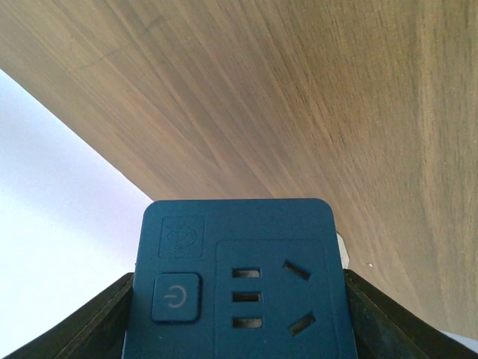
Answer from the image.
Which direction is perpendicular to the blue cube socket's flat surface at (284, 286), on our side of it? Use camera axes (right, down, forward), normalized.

(0.00, -0.49, -0.87)

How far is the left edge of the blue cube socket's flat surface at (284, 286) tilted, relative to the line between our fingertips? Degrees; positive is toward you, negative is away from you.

1

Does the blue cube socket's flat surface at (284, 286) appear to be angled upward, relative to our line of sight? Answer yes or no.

Yes.

